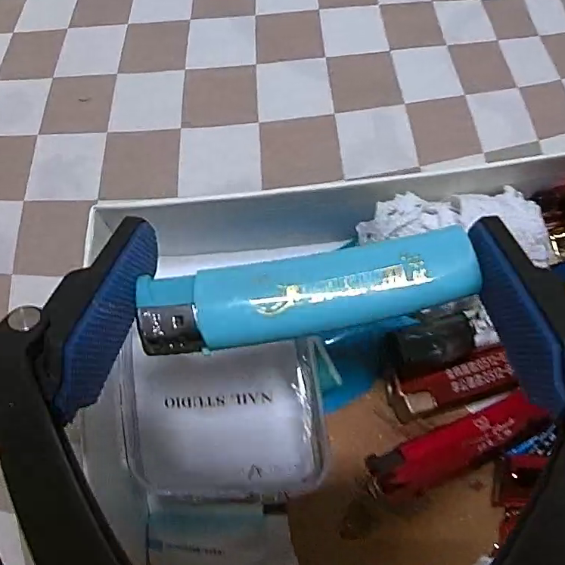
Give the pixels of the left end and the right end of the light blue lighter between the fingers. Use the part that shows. (137, 321) and (477, 257)
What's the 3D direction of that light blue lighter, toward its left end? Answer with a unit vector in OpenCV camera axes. x=-0.98, y=0.18, z=-0.01
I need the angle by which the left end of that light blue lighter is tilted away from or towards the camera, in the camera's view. towards the camera by 4 degrees
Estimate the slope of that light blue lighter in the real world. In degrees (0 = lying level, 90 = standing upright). 4 degrees
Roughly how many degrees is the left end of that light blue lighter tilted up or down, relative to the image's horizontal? down by 11 degrees
